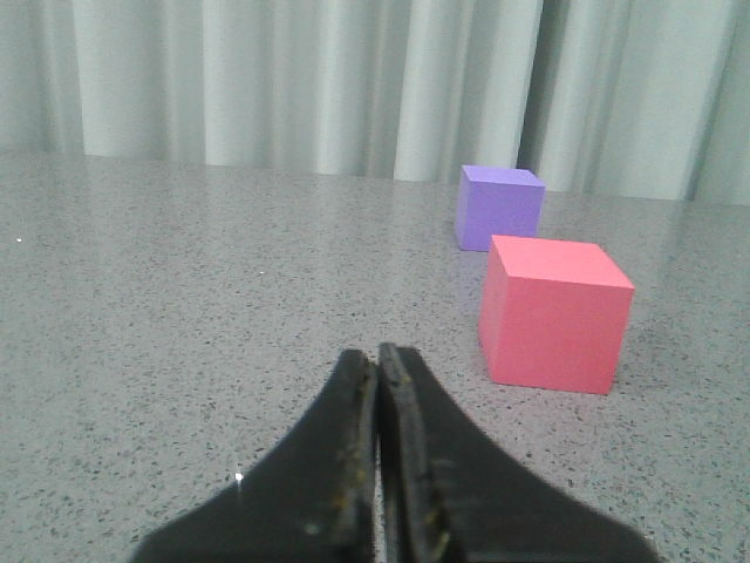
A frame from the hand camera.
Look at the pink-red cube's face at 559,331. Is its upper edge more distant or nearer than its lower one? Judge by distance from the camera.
Nearer.

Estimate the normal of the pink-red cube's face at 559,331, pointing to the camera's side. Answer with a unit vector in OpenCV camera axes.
(-0.10, 0.40, -0.91)

